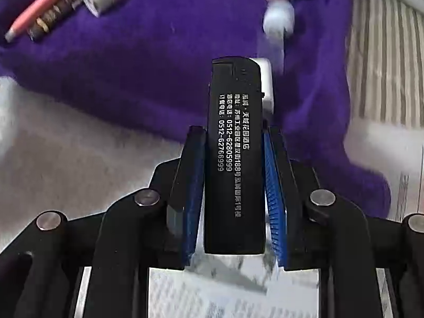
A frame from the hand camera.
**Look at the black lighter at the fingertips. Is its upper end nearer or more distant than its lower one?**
more distant

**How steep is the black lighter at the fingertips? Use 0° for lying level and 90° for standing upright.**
9°

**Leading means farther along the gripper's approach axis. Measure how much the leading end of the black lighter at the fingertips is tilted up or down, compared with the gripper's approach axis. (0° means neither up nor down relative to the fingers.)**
45° up

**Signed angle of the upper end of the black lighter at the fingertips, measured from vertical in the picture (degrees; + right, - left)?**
0

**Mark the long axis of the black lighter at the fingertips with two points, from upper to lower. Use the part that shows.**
(235, 56) and (235, 255)

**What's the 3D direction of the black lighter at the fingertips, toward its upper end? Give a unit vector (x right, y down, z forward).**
[0.03, -0.98, 0.19]

